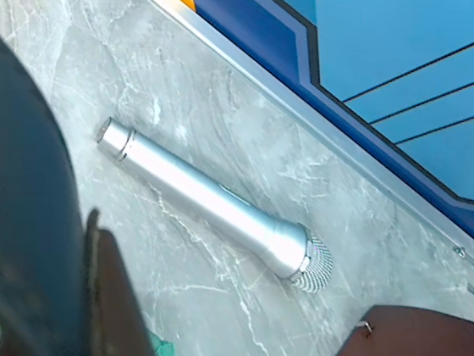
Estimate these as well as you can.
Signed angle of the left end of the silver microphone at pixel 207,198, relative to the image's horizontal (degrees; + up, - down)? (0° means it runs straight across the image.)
34

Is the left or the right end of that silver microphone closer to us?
left

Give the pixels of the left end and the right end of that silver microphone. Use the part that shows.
102,128 and 330,279

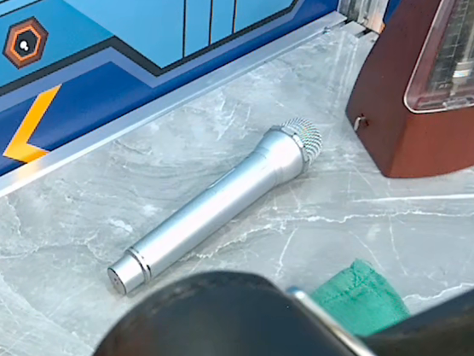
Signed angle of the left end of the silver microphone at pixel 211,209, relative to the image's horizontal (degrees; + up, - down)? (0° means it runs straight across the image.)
-37

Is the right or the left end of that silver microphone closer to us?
left

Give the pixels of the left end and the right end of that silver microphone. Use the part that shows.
113,284 and 317,128

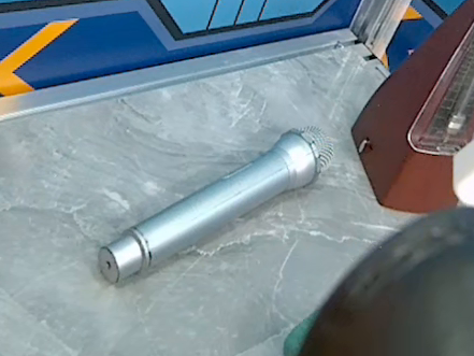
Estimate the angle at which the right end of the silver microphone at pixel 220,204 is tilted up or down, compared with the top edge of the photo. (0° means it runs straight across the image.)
up by 30 deg

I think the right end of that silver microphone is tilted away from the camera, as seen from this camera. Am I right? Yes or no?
yes

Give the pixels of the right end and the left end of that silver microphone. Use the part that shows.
329,140 and 101,273

